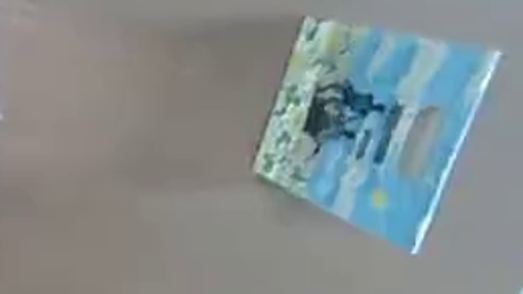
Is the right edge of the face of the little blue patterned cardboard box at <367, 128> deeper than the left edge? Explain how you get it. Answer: Normal (right, down, forward): [-0.79, -0.20, -0.59]
Result: No.
